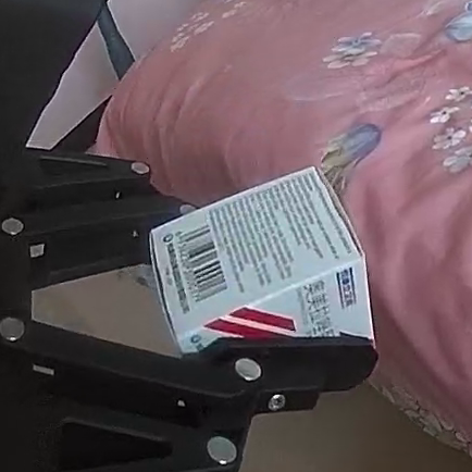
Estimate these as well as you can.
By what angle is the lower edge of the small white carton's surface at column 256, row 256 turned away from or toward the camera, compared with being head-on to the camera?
45 deg toward
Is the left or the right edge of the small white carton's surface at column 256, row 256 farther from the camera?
Left
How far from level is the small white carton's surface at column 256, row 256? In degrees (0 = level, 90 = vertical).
16 deg
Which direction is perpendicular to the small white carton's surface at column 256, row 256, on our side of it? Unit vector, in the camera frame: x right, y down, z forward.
x=-0.24, y=-0.71, z=-0.67
